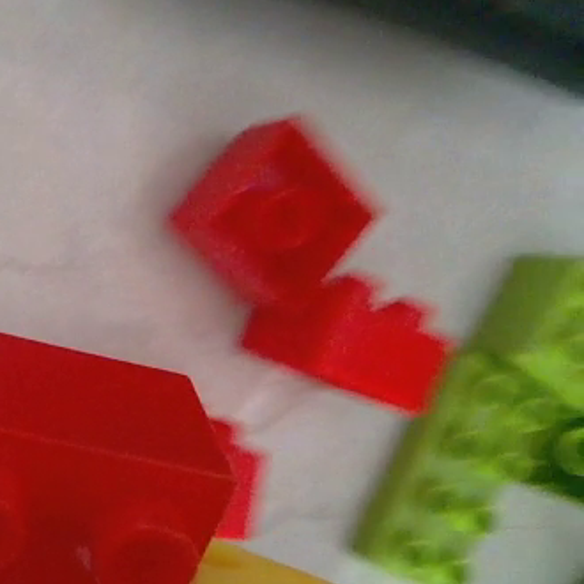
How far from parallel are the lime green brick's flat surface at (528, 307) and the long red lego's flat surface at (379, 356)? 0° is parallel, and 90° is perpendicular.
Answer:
87°.
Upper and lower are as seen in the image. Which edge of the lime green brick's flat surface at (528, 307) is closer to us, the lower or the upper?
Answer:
Lower.
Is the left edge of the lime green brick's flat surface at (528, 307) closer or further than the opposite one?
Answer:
Further.
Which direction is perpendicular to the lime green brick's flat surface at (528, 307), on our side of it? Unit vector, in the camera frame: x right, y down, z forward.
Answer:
(-0.65, -0.52, -0.55)
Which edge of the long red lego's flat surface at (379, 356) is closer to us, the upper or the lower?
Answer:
Upper.
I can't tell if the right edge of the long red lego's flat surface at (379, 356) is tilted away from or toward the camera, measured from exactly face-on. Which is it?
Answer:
Away.
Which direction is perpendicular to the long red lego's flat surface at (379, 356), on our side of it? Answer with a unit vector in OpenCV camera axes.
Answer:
(0.56, 0.09, -0.83)
